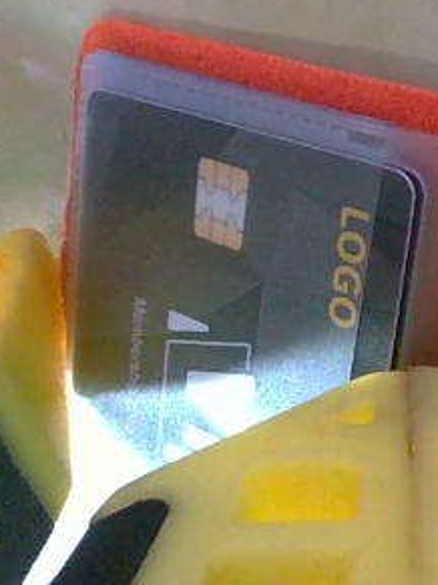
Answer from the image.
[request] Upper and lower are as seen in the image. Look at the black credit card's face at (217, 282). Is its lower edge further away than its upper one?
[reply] yes
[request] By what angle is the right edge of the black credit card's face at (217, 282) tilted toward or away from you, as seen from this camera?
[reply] toward me by 40°
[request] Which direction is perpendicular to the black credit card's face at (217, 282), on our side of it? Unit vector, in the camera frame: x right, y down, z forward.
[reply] [-0.61, 0.31, -0.72]
